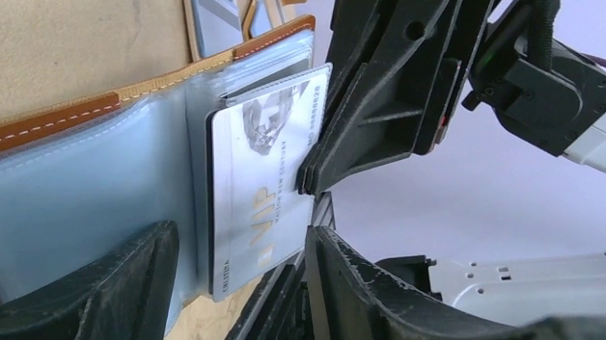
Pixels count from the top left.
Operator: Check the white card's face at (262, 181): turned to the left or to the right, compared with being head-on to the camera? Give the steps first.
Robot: Normal (right, down, forward): x=0.73, y=0.44, z=-0.52
Result: right
